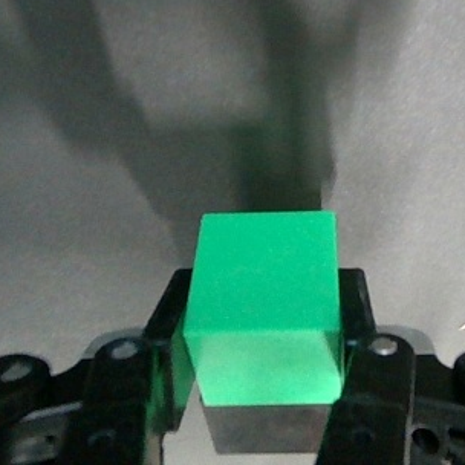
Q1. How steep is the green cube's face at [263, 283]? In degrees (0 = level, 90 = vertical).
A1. 89 degrees

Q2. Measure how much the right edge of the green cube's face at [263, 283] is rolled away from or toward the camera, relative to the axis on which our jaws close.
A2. 2 degrees toward the camera

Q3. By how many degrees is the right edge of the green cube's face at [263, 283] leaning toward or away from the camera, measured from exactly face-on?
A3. 7 degrees toward the camera

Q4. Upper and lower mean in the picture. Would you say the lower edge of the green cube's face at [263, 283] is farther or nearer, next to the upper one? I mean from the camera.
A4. nearer

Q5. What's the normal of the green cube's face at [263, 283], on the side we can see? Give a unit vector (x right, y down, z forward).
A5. x=-0.14, y=-0.62, z=-0.77

